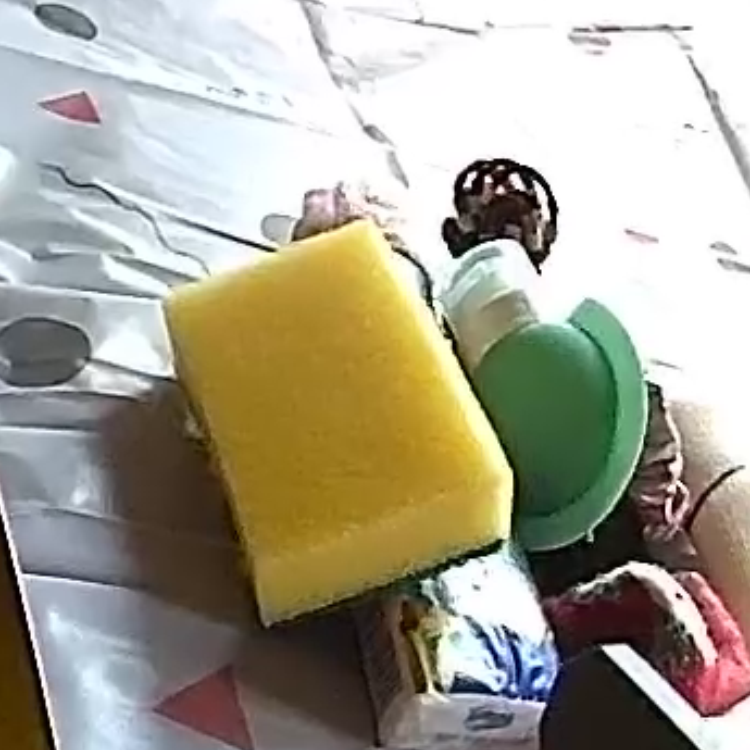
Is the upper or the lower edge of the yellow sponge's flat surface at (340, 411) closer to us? The lower edge
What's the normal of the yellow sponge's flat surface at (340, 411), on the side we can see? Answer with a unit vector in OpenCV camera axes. [-0.06, -0.66, -0.75]
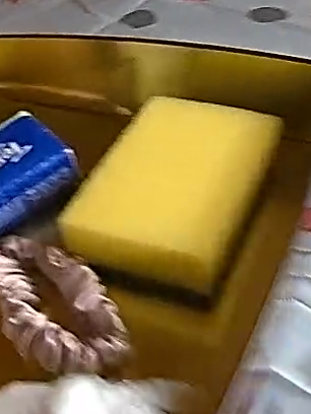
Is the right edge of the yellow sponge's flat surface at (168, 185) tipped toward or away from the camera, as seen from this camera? Toward the camera
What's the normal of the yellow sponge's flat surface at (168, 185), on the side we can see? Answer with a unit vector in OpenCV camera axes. [-0.11, -0.71, -0.70]
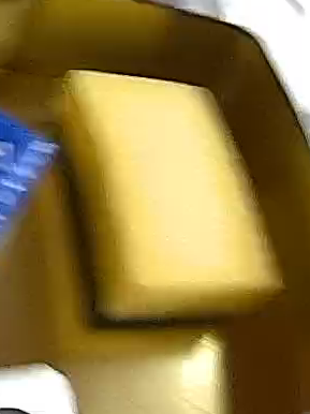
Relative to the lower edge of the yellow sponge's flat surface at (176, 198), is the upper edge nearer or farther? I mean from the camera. Farther
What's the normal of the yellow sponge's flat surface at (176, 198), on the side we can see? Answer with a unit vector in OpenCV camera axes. [0.48, -0.54, -0.69]
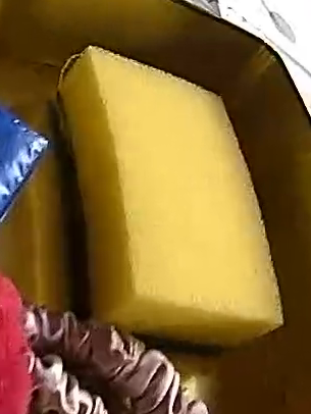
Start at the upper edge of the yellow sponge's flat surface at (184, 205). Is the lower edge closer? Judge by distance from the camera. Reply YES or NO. YES
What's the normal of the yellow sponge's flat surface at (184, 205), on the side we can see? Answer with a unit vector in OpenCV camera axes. [0.60, -0.49, -0.63]
